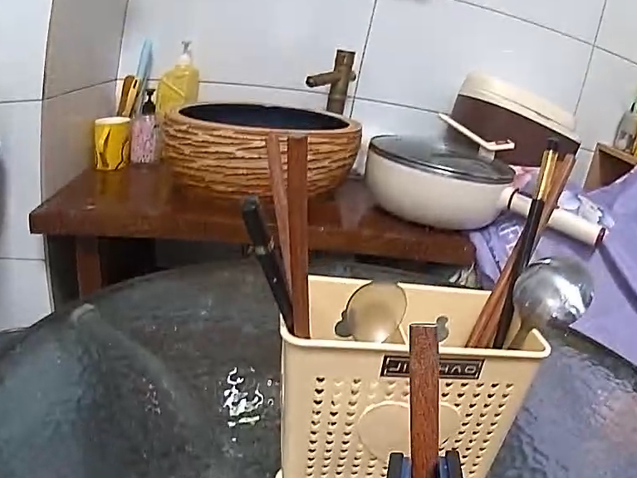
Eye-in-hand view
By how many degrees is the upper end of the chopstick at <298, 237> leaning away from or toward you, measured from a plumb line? 8 deg toward me
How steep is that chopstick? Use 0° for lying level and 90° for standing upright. 79 deg
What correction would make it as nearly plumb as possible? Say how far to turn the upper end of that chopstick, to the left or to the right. Turn it 8 deg to the right
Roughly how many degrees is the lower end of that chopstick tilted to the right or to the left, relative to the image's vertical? 1 deg to the right
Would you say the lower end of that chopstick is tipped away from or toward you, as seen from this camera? Away from me
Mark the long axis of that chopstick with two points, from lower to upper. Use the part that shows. <302, 338> and <297, 136>
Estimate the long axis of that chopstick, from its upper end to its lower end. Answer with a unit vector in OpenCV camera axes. x=0.01, y=0.88, z=0.48
